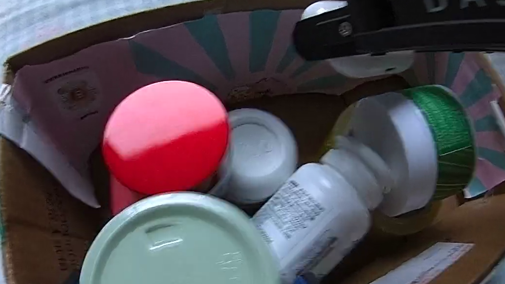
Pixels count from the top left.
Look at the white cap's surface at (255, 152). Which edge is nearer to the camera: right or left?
left
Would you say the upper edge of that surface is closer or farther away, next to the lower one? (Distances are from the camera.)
farther away
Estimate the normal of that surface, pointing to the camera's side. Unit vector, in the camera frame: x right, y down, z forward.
[0.19, -0.47, -0.86]
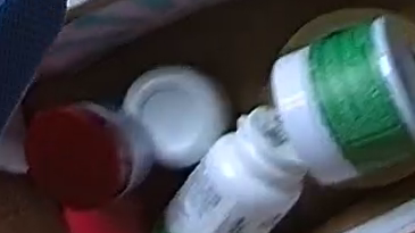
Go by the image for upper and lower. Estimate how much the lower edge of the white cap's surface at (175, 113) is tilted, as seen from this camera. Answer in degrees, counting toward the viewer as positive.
-2
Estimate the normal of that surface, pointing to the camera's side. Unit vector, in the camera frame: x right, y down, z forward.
[-0.22, 0.04, -0.98]
